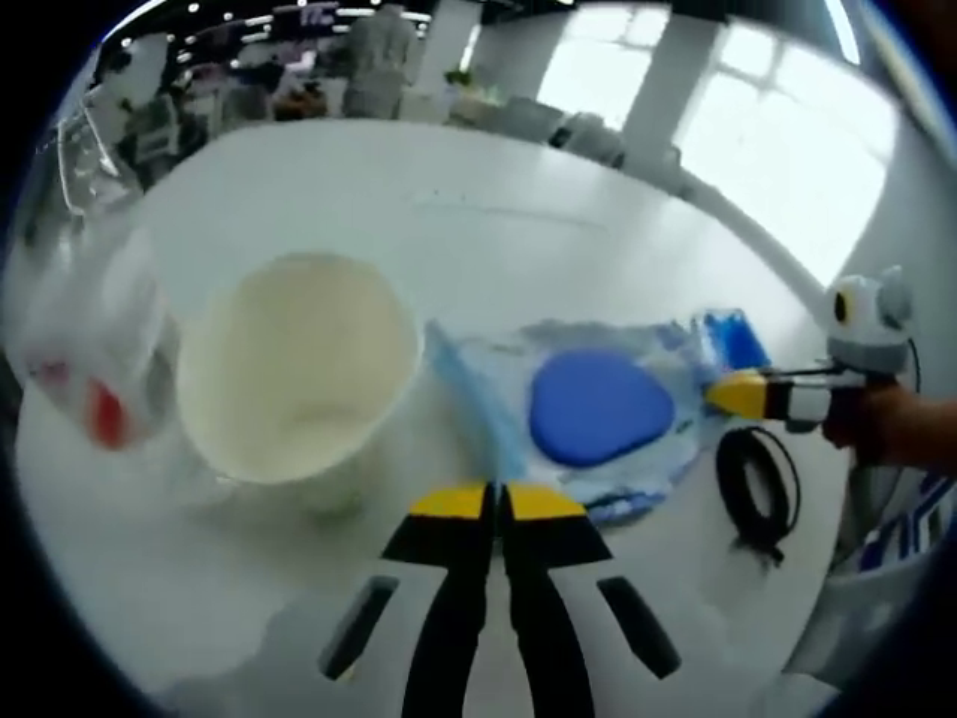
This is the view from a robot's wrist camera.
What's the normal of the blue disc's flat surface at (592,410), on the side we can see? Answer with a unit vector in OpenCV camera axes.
x=0.26, y=-0.61, z=-0.75
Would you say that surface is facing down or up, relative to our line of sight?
Up
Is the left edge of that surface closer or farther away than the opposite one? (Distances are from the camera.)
Closer
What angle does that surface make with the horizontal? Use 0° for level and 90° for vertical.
1 degree
